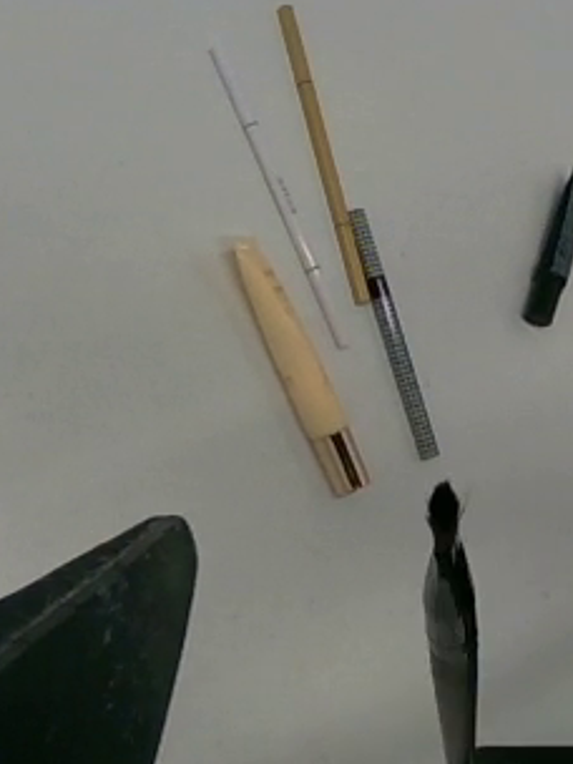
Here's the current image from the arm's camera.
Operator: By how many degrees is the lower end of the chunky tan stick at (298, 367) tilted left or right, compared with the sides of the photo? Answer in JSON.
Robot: {"direction": "right", "degrees": 24}
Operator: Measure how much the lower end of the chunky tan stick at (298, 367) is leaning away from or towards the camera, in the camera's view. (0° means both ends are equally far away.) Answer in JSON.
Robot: {"direction": "away", "degrees": 1}
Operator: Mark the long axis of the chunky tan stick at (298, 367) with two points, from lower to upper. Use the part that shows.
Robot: (355, 491) and (241, 239)
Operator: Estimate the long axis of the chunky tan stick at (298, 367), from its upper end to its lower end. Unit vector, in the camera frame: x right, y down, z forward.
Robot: [0.41, 0.91, 0.03]
